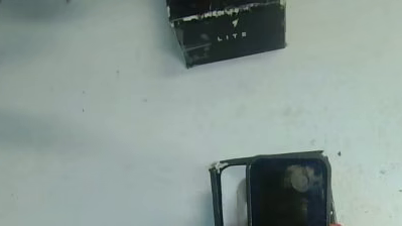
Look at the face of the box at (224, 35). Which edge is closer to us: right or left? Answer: Left.
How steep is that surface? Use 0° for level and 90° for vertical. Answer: 88°.
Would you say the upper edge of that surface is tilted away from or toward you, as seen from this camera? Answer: Toward.
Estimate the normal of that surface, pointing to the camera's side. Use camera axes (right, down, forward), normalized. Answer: (0.14, 0.76, -0.64)
